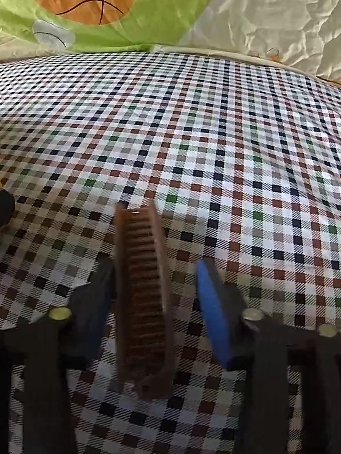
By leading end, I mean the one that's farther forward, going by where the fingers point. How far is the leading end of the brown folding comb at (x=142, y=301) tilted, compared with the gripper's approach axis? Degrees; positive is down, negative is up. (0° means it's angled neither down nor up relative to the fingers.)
-31
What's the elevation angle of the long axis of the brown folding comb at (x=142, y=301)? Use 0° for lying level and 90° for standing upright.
5°.
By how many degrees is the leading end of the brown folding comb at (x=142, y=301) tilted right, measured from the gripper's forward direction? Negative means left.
-2
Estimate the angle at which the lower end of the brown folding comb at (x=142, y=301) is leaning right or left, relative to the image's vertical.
Right by 1°.
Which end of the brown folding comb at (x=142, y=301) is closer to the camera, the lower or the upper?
Lower.
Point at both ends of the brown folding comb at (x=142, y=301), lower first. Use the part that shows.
(x=144, y=399) and (x=142, y=201)
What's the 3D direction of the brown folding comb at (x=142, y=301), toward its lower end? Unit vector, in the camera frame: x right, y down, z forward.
(0.07, 0.79, -0.61)
